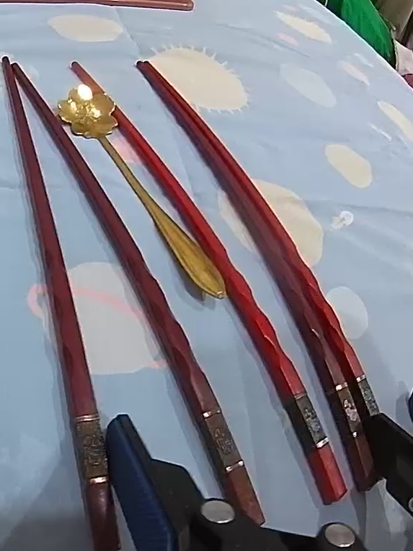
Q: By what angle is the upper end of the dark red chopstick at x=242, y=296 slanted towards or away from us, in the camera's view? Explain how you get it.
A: Ends: upper x=111, y=109; lower x=337, y=501
Axis, lower to upper (right, down, forward): x=-0.49, y=-0.79, z=0.36
Result: 22° away.
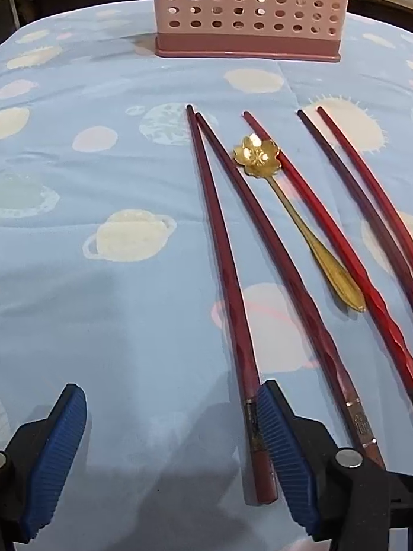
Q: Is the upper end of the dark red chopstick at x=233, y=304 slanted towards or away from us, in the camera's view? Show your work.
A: Ends: upper x=188, y=105; lower x=264, y=504
Axis, lower to upper (right, down, forward): x=-0.14, y=-0.84, z=0.53
Result: Away.
